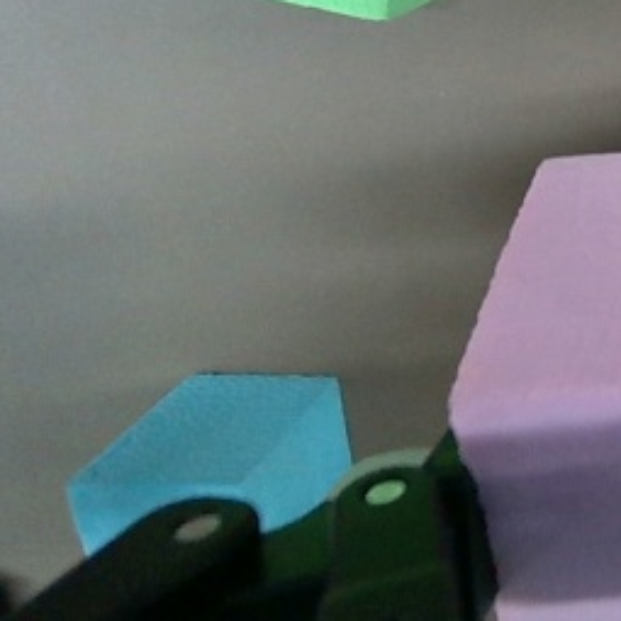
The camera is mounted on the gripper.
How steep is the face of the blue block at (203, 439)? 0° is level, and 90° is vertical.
89 degrees.
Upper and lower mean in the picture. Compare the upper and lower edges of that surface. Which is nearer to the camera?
Lower.
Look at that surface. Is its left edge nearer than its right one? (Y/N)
N
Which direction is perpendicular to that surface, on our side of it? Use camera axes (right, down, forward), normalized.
(-0.20, -0.86, -0.46)
